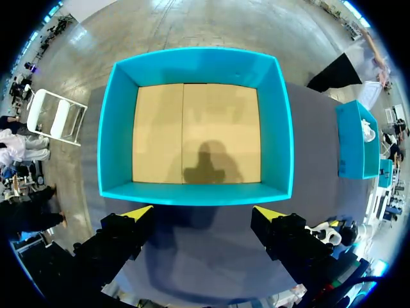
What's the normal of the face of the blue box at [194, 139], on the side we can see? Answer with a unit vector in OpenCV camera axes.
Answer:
[0.01, -0.02, -1.00]
